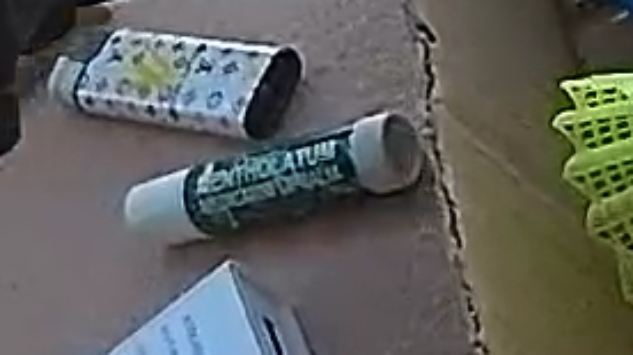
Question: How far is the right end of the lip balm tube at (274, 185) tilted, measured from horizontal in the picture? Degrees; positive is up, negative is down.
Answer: 16

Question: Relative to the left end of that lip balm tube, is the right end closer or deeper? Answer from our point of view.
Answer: closer

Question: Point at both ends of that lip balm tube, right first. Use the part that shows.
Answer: (422, 144) and (127, 227)

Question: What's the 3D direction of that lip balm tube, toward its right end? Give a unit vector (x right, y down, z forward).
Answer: (0.81, -0.22, -0.55)

